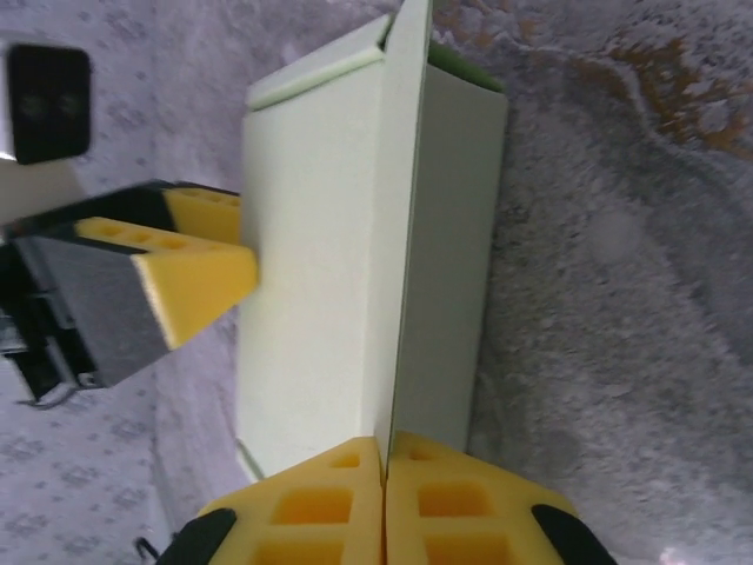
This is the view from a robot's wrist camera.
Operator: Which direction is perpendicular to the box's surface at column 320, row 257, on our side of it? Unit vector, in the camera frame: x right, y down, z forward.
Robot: x=-0.82, y=0.03, z=-0.57
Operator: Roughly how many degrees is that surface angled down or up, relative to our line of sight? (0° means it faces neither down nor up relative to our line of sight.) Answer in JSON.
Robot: {"direction": "none", "degrees": 0}
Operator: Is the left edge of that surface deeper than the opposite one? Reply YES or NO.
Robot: YES
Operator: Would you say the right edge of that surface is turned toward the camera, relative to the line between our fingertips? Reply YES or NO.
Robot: YES
